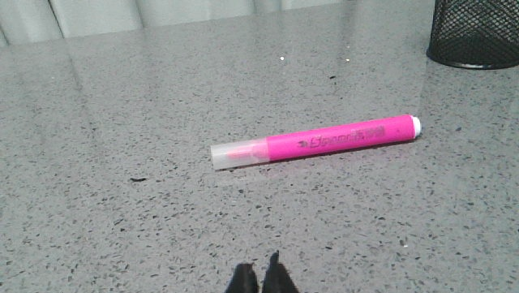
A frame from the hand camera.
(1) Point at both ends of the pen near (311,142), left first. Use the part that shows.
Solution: (212,159) and (420,124)
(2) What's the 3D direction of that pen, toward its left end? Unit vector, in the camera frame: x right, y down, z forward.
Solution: x=-0.98, y=0.17, z=-0.05
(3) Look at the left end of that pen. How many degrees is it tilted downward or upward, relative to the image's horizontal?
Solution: 10° down.
